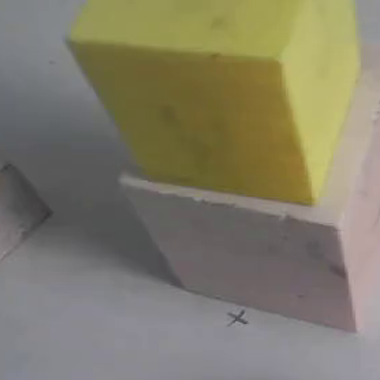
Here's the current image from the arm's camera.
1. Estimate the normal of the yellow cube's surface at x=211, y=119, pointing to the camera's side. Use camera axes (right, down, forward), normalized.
[-0.36, 0.80, -0.48]
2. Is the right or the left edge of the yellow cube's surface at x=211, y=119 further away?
Left.
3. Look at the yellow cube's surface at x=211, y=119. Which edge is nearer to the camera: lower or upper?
Upper.
